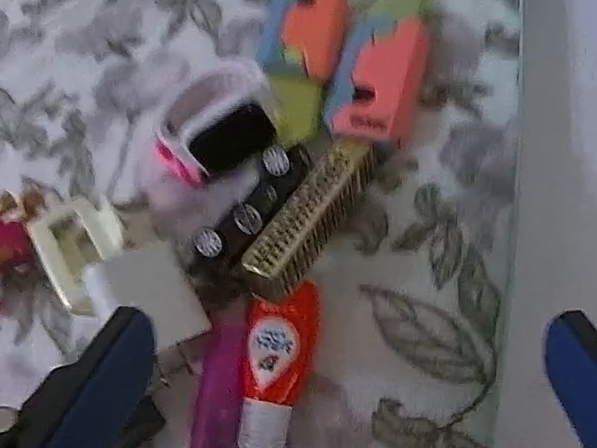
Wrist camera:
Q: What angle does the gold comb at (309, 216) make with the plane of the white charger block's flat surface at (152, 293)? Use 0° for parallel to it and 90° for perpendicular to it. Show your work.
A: Ends: lower (255, 294); upper (364, 138)
Axis, upper to lower (right, down, forward): x=-0.49, y=0.70, z=-0.52
Other normal: x=0.39, y=-0.18, z=-0.90
Result: 8 degrees
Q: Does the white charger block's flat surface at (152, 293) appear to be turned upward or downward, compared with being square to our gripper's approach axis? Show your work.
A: Normal (right, down, forward): x=0.39, y=-0.18, z=-0.90
Fingers: x=0.08, y=-0.37, z=0.93
Result: Up
